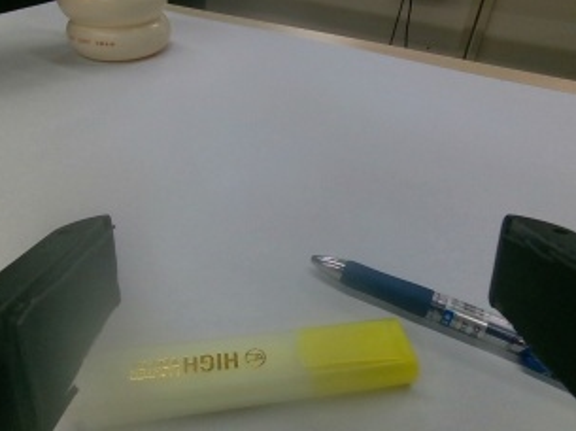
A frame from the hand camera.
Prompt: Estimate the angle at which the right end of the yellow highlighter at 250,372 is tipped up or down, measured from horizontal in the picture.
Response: 8° up

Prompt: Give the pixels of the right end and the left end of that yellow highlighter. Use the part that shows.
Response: 413,347 and 77,397

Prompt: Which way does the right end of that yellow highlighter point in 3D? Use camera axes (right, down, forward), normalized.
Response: [0.98, -0.10, 0.19]

